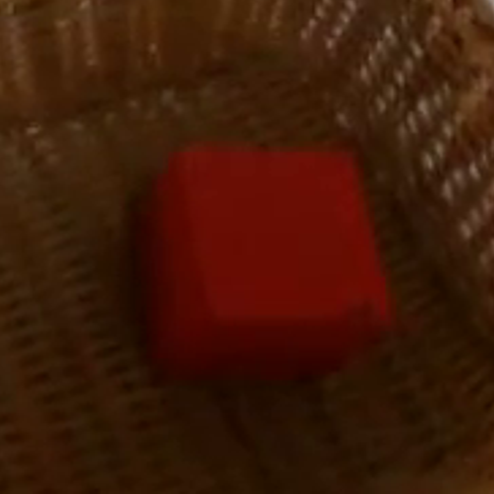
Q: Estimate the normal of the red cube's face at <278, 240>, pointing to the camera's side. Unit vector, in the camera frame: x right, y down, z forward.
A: x=0.34, y=-0.37, z=-0.87
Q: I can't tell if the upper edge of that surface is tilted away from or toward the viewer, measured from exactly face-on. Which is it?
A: away
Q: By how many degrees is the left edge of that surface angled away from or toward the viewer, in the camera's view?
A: 22 degrees toward
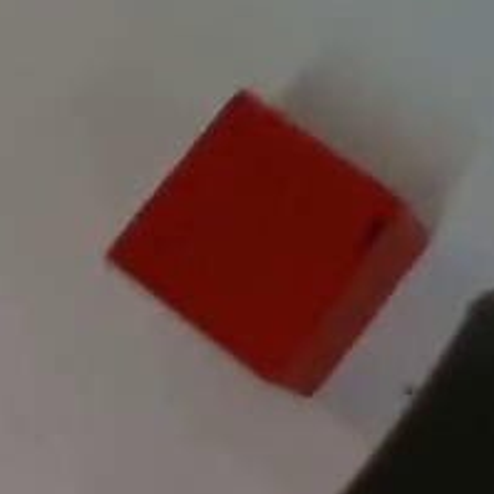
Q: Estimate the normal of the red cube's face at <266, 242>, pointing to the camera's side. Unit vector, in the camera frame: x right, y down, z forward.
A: x=-0.22, y=-0.17, z=-0.96
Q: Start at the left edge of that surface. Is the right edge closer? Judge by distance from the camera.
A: yep
